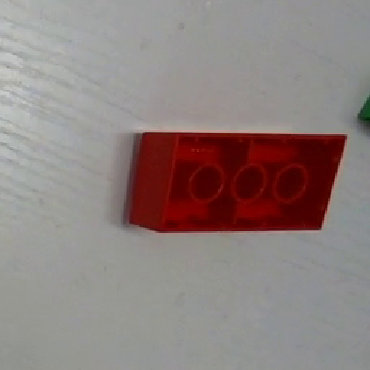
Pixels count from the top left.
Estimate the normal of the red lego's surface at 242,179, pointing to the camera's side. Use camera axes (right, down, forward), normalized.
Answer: x=0.55, y=0.22, z=-0.80
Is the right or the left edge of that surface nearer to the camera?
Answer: left
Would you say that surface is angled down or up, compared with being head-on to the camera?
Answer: down
